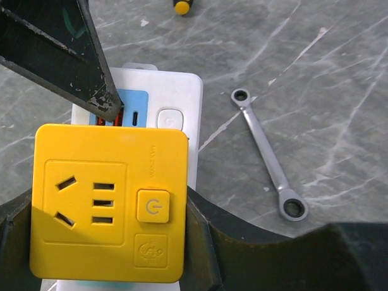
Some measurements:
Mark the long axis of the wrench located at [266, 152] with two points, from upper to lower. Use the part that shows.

[236, 89] and [299, 220]

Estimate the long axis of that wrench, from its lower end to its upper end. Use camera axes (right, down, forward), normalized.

(-0.30, -0.86, 0.40)

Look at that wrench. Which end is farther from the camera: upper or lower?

The upper end.

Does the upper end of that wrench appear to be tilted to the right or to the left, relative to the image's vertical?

To the left.

